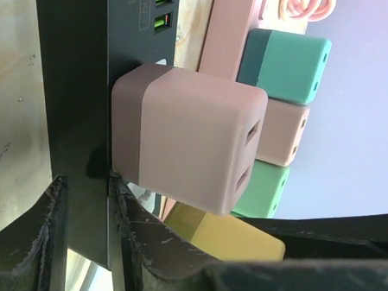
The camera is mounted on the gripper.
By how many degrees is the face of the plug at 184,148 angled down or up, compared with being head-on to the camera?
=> 27° down.
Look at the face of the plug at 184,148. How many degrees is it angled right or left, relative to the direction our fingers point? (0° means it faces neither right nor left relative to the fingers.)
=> 35° left.
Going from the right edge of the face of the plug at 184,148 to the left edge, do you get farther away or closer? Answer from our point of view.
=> Farther away.
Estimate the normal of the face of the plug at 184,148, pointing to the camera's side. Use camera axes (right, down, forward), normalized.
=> (-0.33, 0.42, -0.85)
